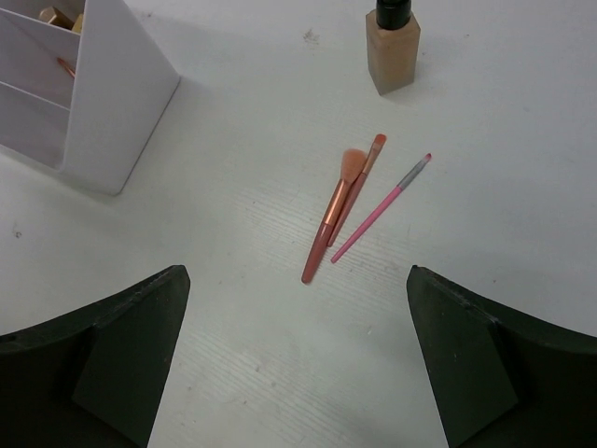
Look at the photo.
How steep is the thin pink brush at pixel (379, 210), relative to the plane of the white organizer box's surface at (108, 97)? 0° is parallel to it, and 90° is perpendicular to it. 19°.
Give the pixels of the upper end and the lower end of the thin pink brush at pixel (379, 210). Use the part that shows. (430, 154) and (331, 262)
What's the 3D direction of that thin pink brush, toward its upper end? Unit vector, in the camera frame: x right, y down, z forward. (0.68, -0.73, 0.02)
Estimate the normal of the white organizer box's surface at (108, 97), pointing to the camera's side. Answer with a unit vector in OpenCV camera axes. (0.90, 0.37, -0.24)
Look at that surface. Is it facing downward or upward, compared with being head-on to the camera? Downward.
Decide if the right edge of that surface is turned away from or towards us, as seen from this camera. Away from us.
